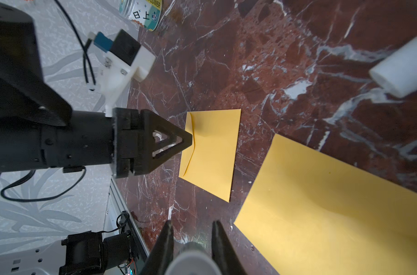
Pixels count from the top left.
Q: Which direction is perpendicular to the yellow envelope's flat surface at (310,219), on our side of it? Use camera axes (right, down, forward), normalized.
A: [-0.69, -0.10, -0.72]
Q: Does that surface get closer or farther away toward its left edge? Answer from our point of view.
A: farther away
